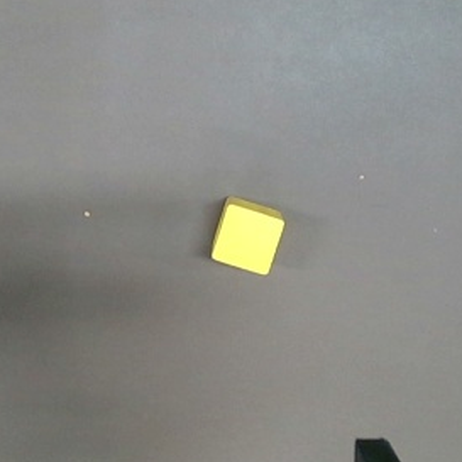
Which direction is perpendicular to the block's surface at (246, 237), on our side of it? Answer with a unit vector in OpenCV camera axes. x=-0.01, y=0.19, z=-0.98
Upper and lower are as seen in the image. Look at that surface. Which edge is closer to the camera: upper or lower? The upper edge.
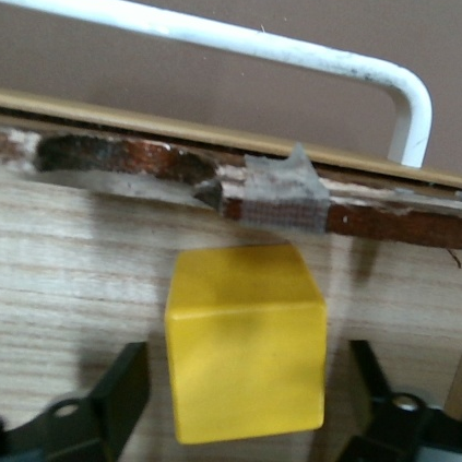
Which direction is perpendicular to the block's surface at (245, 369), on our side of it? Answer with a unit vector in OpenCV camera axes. x=0.04, y=0.34, z=-0.94
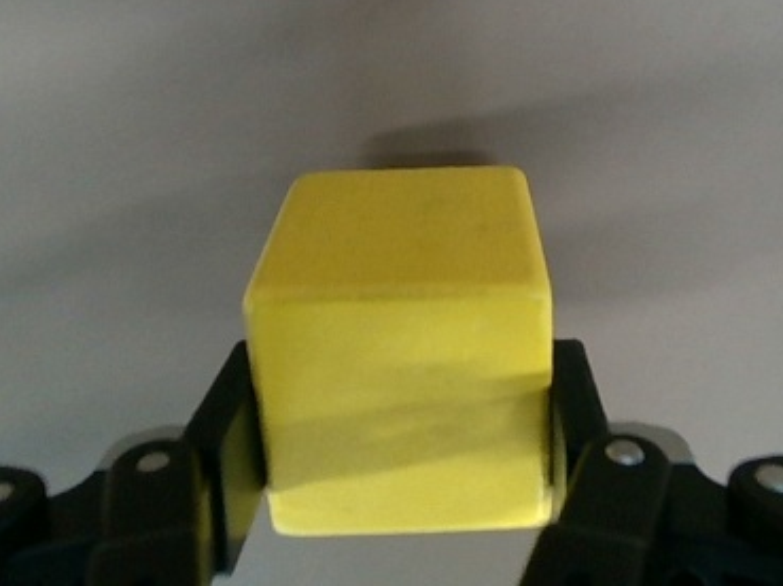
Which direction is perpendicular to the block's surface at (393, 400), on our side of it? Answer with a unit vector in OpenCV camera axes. x=-0.06, y=0.49, z=-0.87
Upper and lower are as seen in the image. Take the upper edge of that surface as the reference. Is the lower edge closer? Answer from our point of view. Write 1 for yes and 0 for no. 0
